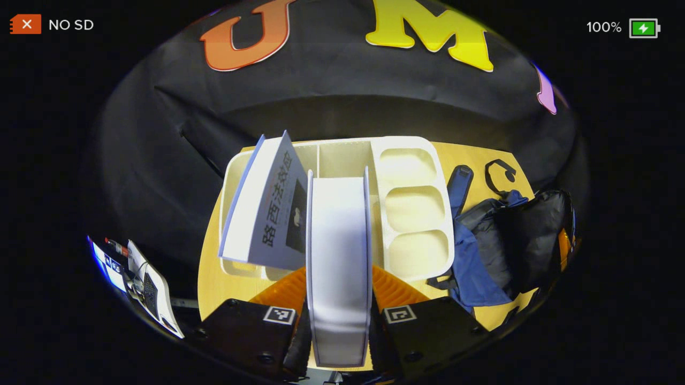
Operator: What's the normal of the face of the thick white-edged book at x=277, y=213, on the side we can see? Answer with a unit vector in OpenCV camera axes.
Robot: x=0.99, y=-0.06, z=-0.12
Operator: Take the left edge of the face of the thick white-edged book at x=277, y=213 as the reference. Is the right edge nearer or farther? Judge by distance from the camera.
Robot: farther
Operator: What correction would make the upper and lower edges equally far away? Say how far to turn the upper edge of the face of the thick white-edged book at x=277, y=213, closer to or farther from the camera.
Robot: turn it 2 degrees closer to the camera
